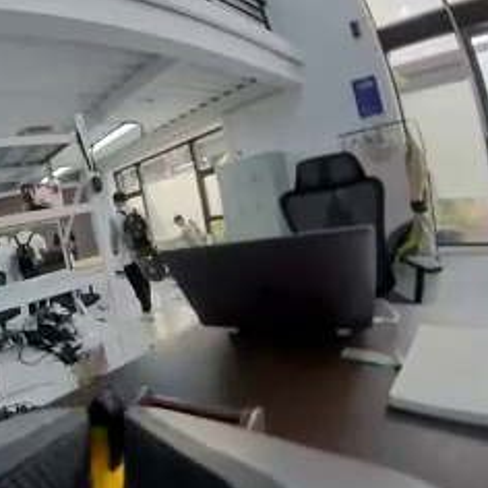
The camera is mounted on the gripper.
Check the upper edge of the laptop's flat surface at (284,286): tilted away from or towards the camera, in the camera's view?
towards
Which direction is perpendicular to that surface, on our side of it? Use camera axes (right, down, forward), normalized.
x=-0.14, y=0.73, z=-0.67
